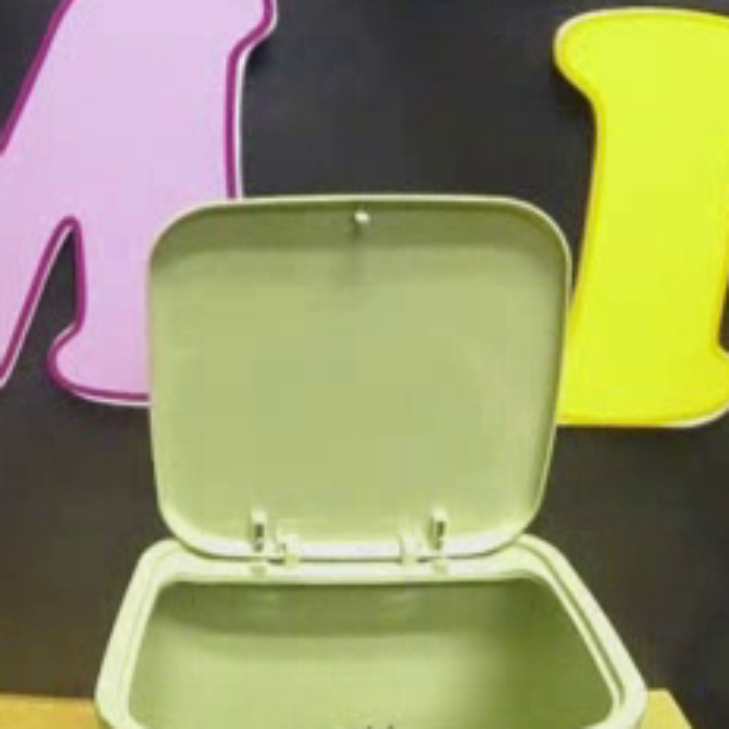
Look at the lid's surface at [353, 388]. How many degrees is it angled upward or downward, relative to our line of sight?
22° down
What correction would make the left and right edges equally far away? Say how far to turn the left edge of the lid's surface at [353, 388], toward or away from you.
turn it 5° away from me
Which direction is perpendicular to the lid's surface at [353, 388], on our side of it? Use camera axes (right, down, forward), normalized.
x=0.10, y=0.35, z=-0.93
